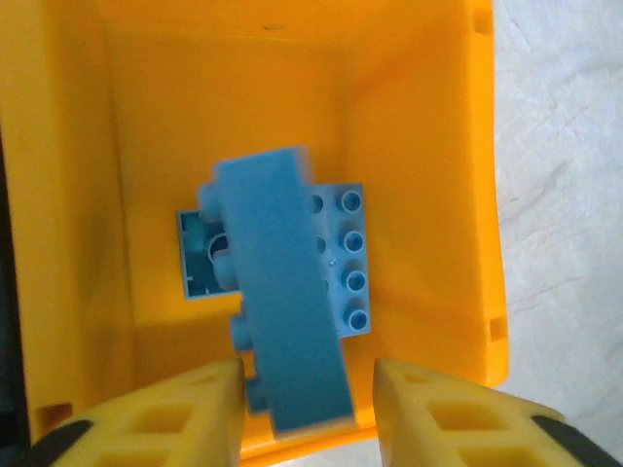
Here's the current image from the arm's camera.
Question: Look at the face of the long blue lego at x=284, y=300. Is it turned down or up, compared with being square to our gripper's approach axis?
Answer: Up

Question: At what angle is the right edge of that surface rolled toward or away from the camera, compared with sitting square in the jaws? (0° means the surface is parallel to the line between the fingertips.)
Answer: Away by 1 deg

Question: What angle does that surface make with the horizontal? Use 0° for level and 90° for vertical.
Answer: 19 deg

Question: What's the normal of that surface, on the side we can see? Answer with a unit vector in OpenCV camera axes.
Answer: [0.03, 0.02, -1.00]

